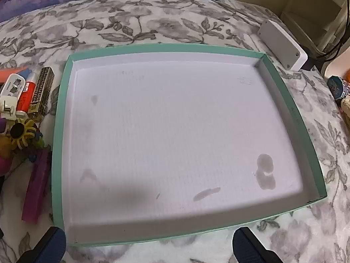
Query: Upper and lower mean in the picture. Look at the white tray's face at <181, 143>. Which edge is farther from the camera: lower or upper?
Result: upper
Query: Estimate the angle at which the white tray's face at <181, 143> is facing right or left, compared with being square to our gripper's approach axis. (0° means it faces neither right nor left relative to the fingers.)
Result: right by 1 degree
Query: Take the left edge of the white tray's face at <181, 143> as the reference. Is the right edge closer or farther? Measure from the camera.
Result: farther
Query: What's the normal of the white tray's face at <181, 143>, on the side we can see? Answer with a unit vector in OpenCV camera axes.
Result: [0.15, -0.49, -0.86]
